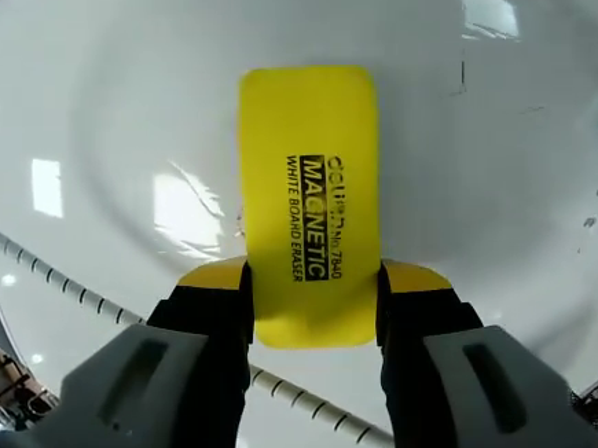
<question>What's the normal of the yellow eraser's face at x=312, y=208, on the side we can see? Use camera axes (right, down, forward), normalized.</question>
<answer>(-0.03, 0.22, -0.98)</answer>
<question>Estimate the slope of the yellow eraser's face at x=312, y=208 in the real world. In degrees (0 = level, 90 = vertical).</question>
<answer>3°</answer>
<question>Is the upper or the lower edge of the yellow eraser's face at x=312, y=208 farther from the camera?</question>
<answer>The lower edge</answer>
